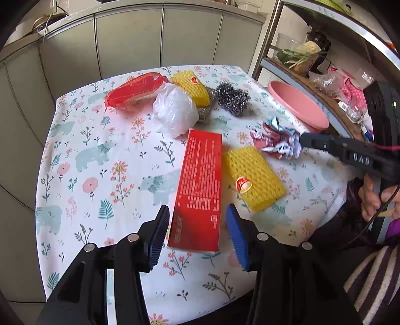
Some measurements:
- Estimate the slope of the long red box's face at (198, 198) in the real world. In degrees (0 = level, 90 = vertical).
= 1°
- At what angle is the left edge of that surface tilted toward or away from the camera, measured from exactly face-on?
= toward by 7°
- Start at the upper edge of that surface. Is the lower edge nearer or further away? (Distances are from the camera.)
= nearer
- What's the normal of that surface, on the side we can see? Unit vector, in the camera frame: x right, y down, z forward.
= x=0.12, y=-0.59, z=-0.80
